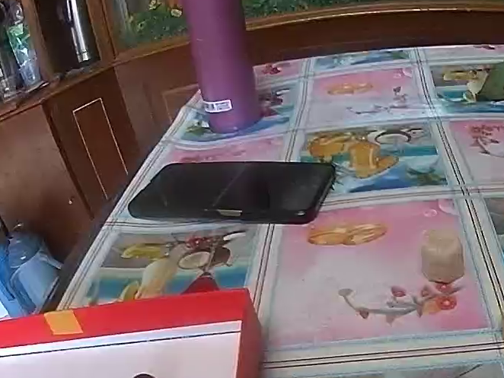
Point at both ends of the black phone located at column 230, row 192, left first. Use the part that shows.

column 127, row 199 and column 334, row 190

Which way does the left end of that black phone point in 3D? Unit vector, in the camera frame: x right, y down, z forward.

x=-0.94, y=0.02, z=0.35

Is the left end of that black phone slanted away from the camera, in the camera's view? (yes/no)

Yes

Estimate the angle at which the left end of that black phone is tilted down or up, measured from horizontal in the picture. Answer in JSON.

{"direction": "down", "degrees": 2}

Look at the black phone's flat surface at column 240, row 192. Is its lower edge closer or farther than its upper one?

Closer

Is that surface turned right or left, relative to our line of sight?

Left

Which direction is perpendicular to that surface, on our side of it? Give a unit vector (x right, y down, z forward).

x=-0.20, y=-0.84, z=-0.51

